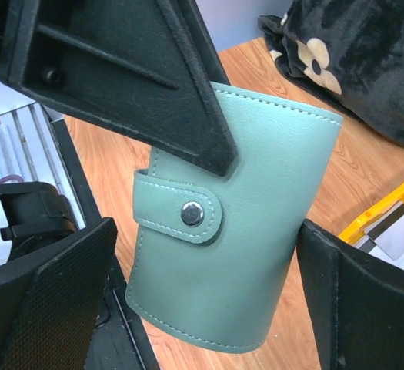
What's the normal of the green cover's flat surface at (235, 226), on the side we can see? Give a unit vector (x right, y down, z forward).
(-0.11, 0.20, -0.97)
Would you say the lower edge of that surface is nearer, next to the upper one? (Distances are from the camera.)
No
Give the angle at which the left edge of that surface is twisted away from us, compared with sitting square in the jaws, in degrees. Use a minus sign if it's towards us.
3
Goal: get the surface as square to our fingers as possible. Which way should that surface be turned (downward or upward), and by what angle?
Turn it downward by 39 degrees
